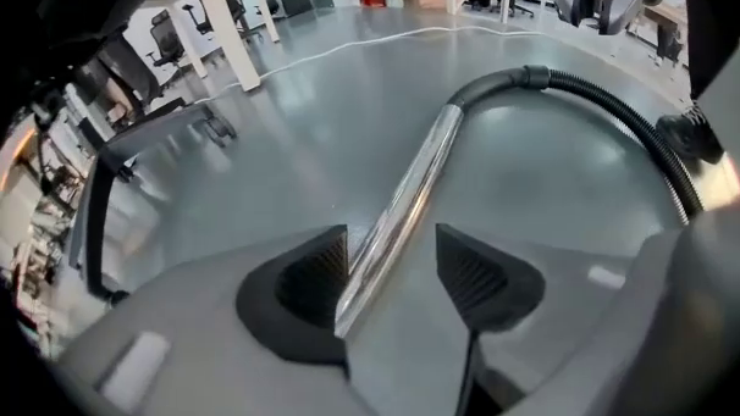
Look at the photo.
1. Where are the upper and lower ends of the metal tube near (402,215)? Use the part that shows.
(455,105) and (332,332)
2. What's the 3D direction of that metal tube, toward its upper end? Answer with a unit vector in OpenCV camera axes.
[0.52, -0.83, 0.21]
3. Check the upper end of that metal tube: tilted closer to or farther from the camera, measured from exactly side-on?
farther from the camera
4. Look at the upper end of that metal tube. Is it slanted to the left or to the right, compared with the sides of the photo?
to the right
